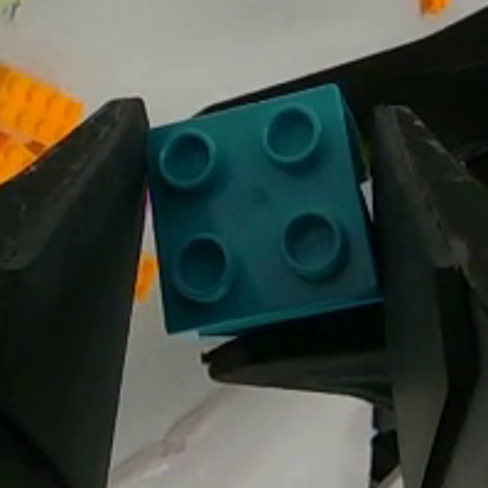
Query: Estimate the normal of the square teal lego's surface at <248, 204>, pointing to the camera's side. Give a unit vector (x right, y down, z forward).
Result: [-0.20, -0.15, -0.97]
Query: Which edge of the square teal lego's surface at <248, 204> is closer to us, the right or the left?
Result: The right edge
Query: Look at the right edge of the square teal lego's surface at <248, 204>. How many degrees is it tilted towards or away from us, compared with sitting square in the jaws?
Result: 8 degrees towards us
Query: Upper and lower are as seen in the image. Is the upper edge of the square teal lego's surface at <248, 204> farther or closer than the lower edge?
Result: Farther
